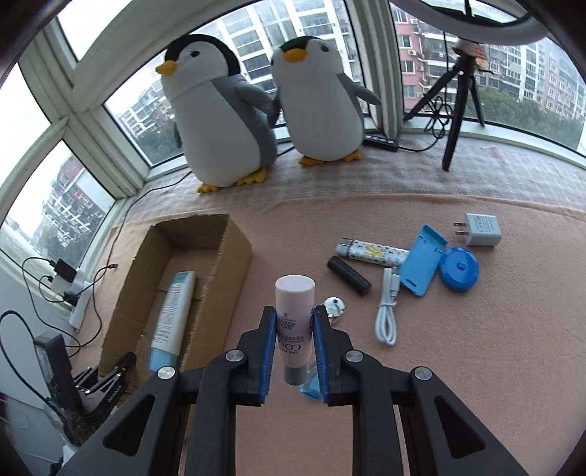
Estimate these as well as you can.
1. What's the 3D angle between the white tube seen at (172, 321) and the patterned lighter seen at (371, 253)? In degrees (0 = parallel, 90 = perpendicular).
69°
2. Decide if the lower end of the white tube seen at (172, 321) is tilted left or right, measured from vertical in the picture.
Left
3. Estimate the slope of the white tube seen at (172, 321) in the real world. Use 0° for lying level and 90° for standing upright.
2°
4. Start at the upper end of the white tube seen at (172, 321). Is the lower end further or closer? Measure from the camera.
Closer
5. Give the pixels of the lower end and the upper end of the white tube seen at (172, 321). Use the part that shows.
(162, 374) and (186, 268)
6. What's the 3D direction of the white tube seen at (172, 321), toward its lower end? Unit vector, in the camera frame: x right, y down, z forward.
(-0.05, 0.79, -0.62)
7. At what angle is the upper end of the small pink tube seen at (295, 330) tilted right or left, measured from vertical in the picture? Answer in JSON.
{"direction": "none", "degrees": 0}
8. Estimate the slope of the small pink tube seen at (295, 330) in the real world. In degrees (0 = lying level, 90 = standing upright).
41°
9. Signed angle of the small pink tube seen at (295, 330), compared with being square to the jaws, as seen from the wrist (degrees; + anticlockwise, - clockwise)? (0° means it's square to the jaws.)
1
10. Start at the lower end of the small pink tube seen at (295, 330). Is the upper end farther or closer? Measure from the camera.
Closer
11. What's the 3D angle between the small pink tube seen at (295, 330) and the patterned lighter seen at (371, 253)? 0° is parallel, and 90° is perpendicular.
83°
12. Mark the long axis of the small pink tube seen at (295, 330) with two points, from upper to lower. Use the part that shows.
(295, 274) and (295, 385)
